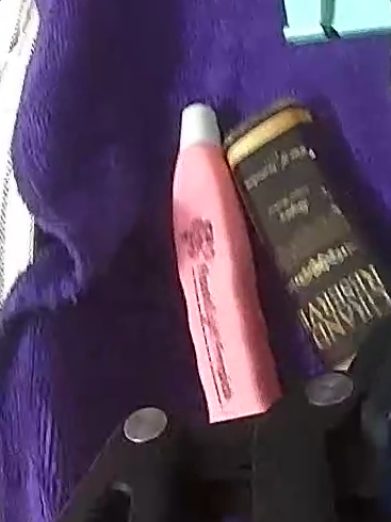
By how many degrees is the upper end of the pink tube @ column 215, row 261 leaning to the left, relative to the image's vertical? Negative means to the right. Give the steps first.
Ends: upper column 197, row 104; lower column 249, row 416
Result: 9
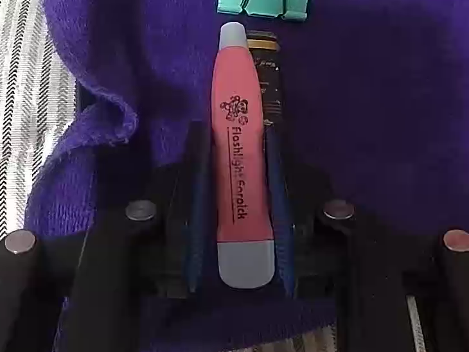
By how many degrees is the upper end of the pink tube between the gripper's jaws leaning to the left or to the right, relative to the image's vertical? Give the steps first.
Ends: upper column 231, row 22; lower column 247, row 288
Result: 3° left
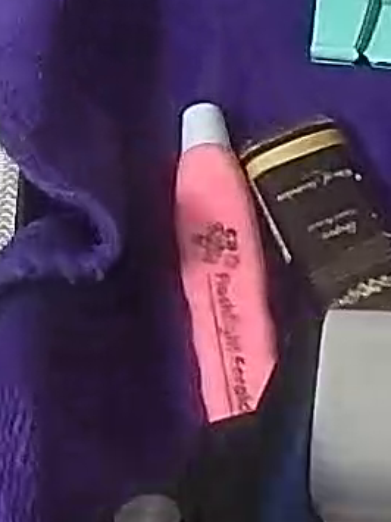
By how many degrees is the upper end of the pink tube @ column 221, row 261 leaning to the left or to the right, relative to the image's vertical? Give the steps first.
Ends: upper column 203, row 103; lower column 246, row 417
Result: 8° left
